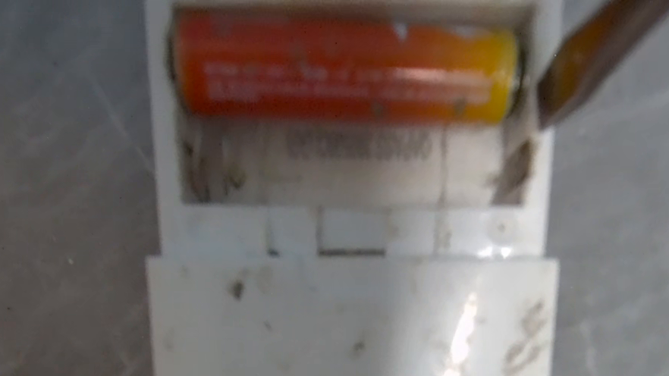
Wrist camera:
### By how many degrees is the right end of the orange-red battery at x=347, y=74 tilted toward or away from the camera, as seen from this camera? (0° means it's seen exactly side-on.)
0°

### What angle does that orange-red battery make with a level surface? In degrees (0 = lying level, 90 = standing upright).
21°

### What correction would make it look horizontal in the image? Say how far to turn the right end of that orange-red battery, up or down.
turn it up by 2°

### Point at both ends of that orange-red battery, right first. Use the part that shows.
x=520, y=79 and x=172, y=69

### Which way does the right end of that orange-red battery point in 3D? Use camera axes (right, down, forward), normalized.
(1.00, 0.01, -0.02)

